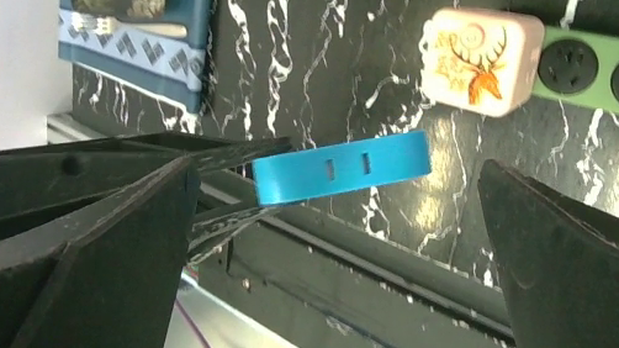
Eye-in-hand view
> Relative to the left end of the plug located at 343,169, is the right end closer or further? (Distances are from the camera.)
Further.
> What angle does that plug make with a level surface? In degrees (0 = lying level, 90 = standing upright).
43°.
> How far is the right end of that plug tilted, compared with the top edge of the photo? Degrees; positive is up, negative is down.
12
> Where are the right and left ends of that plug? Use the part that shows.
431,151 and 254,187
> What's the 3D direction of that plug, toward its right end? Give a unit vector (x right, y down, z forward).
[0.98, -0.20, 0.07]
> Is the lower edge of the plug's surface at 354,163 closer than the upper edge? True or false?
False.
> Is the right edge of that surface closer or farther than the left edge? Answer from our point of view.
Farther.
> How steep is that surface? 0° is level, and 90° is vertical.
44°.
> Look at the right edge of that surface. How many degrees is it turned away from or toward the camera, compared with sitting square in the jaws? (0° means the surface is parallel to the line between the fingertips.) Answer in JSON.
{"direction": "away", "degrees": 11}
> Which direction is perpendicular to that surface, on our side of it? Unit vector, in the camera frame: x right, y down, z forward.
[0.12, 0.17, -0.98]
